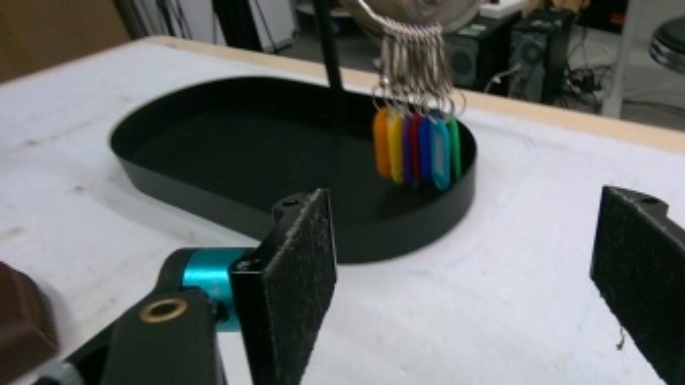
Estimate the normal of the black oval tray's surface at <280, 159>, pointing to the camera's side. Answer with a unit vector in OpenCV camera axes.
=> x=-0.18, y=-0.81, z=-0.56
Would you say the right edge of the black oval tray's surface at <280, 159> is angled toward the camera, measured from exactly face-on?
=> Yes.
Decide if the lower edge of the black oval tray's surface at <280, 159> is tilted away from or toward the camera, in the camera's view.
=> Toward.
